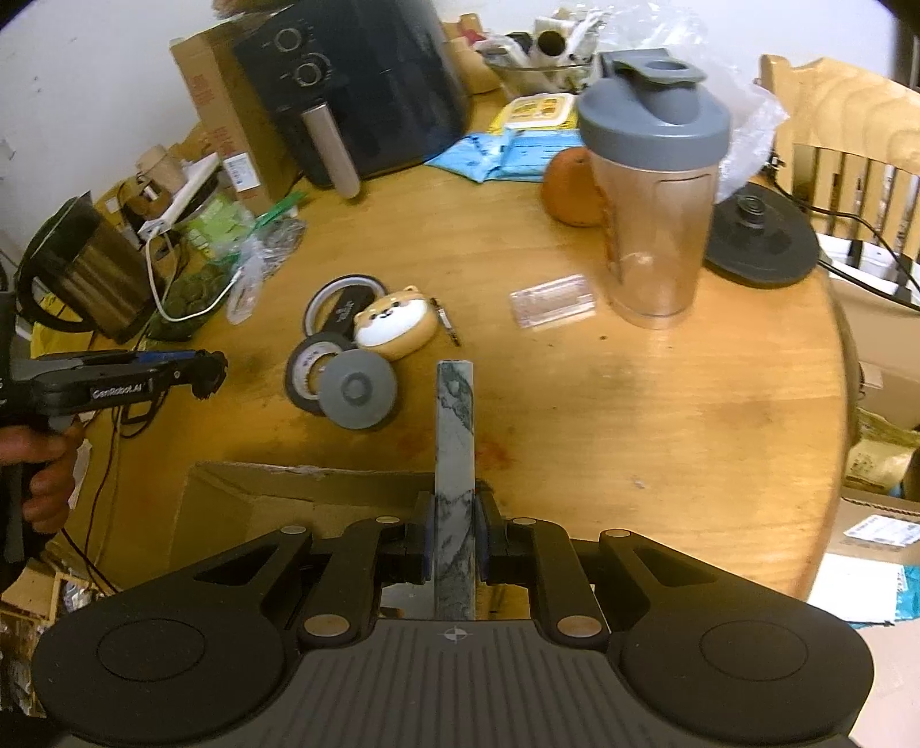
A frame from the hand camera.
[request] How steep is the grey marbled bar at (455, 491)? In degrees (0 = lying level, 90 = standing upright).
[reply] 10°
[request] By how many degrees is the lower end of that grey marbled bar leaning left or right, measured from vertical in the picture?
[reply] 0°
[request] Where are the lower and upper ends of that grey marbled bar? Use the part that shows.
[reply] (455, 620) and (454, 361)
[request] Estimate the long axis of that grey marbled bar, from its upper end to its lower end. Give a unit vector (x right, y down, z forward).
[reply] [0.01, 0.93, -0.38]
